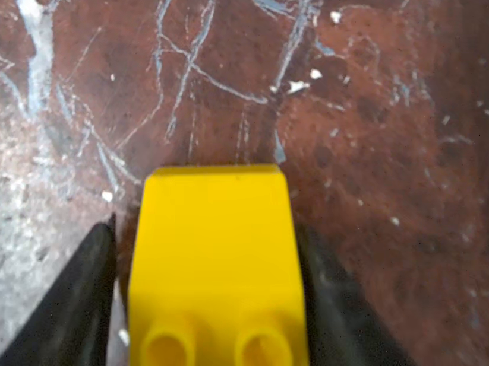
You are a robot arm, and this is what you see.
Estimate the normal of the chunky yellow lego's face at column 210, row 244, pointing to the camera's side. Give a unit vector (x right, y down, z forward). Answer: [0.02, -0.54, -0.84]
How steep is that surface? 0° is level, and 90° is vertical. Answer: 43 degrees
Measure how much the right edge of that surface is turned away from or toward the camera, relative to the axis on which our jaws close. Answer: 4 degrees toward the camera
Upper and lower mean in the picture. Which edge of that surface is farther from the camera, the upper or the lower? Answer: the upper edge
